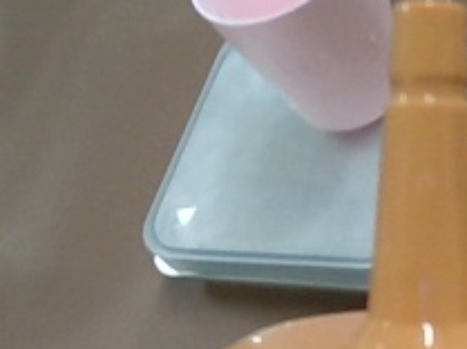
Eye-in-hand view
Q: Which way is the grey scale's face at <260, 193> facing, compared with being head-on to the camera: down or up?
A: up
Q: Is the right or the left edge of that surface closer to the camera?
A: right
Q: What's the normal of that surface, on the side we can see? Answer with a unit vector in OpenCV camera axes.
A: (-0.52, -0.52, -0.67)
